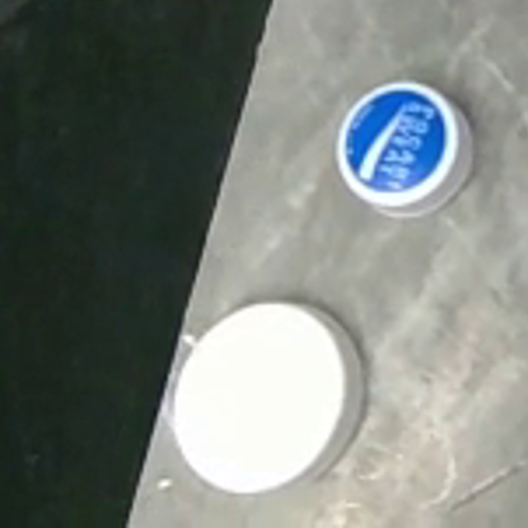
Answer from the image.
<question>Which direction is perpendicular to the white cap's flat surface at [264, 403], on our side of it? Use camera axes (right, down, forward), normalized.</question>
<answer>(-0.28, -0.12, -0.95)</answer>
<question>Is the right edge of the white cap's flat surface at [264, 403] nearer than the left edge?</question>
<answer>Yes.</answer>
